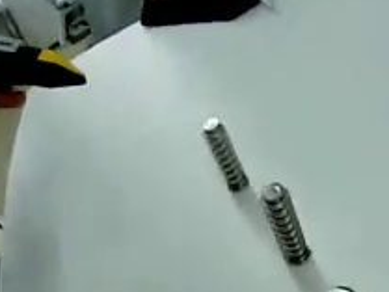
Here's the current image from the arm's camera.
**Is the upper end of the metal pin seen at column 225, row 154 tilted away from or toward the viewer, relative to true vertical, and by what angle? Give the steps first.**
Ends: upper column 208, row 119; lower column 242, row 189
Axis, lower to upper (right, down, forward): [-0.40, -0.73, -0.55]
Up: [-0.38, -0.74, -0.55]
Result: 0 deg

